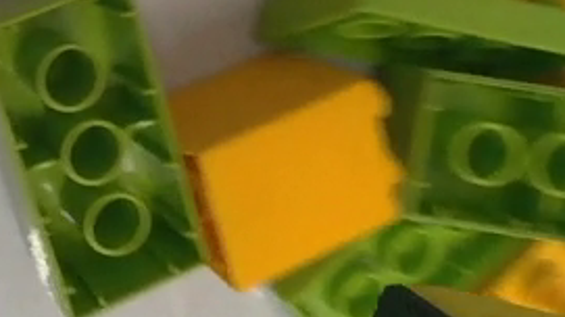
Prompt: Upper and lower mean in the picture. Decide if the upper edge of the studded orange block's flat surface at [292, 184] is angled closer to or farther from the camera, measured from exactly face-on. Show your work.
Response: Normal (right, down, forward): [0.53, 0.29, -0.79]
Result: closer to the camera

